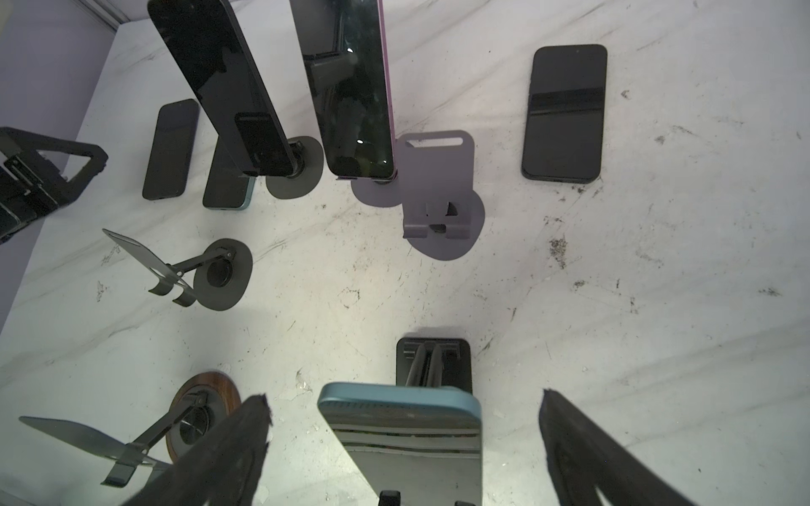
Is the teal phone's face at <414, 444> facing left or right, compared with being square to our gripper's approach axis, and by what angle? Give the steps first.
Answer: Normal (right, down, forward): x=-0.13, y=0.62, z=-0.77
Fingers: x=-0.03, y=-0.48, z=0.88
Result: 9 degrees left
